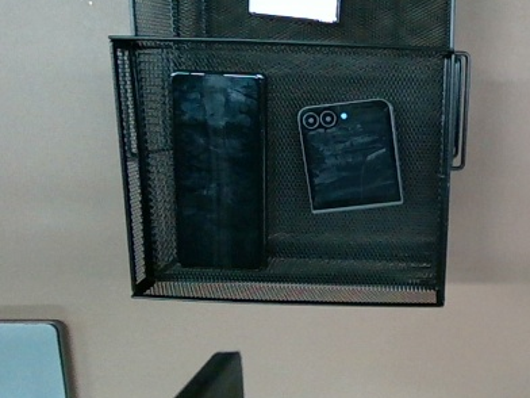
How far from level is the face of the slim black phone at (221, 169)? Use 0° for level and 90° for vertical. 7°
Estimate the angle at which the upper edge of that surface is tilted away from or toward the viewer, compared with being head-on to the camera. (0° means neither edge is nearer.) toward by 10°
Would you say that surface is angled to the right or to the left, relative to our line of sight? left
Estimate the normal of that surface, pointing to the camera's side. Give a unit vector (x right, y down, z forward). [-0.17, 0.22, -0.96]
